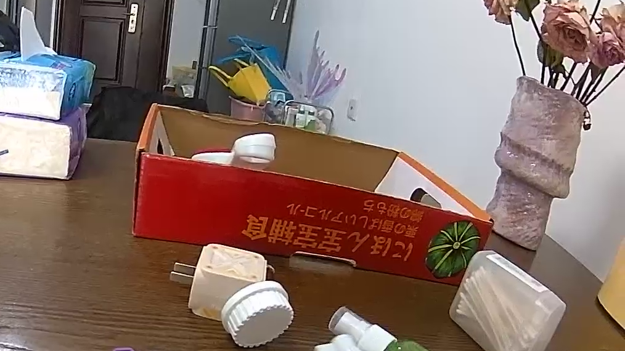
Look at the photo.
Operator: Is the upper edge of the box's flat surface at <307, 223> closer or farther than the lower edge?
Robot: closer
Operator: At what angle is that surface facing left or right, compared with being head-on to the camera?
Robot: 15 degrees right
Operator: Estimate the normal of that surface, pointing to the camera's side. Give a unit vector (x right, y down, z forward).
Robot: x=0.24, y=0.37, z=-0.90
